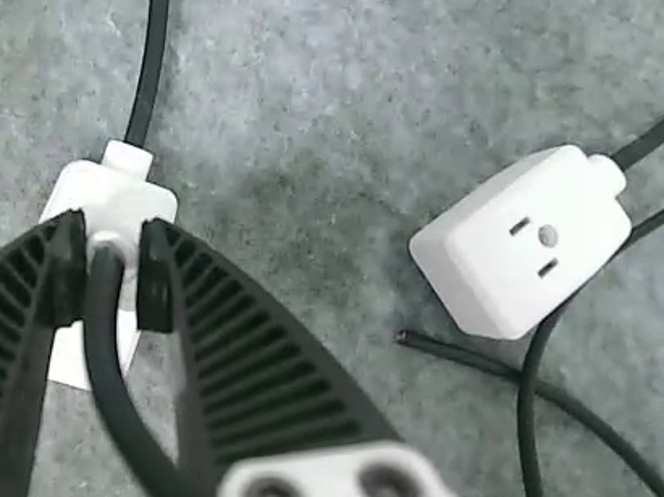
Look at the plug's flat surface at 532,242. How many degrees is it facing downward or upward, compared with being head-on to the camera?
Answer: 4 degrees up.
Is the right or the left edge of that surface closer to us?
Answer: Left.
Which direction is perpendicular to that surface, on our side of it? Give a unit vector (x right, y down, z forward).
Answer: [0.37, -0.03, -0.93]
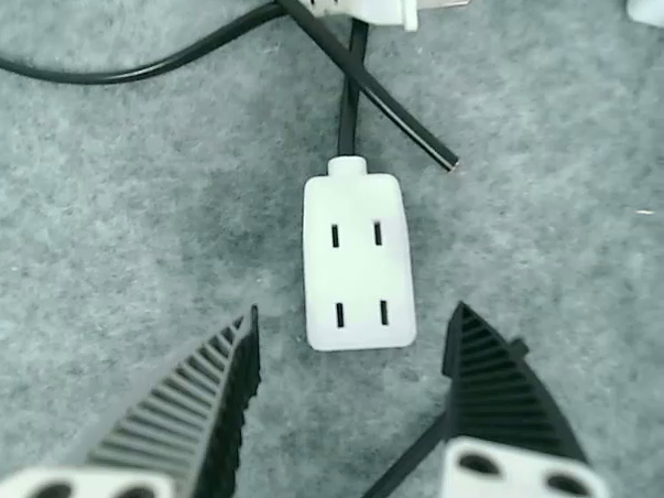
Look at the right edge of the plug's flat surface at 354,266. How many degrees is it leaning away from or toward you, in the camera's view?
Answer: 6 degrees away.
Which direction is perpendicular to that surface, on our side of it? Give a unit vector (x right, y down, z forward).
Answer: [0.06, -0.13, -0.99]
